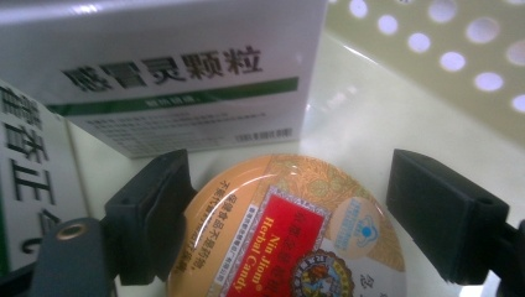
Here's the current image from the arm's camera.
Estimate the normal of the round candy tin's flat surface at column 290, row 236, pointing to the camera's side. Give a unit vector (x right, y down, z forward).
x=-0.02, y=-0.31, z=-0.95
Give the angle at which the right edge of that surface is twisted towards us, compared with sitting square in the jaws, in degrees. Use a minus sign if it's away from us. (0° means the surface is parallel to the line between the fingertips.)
1
